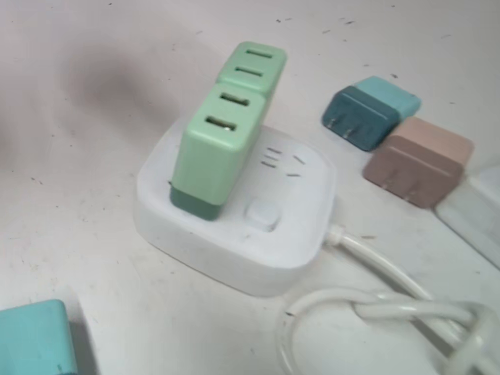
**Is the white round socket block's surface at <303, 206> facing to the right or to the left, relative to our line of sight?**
right

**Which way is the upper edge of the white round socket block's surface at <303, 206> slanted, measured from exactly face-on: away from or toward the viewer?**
away

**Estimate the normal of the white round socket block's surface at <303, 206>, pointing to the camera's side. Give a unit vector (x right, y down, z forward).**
(0.35, -0.65, -0.68)

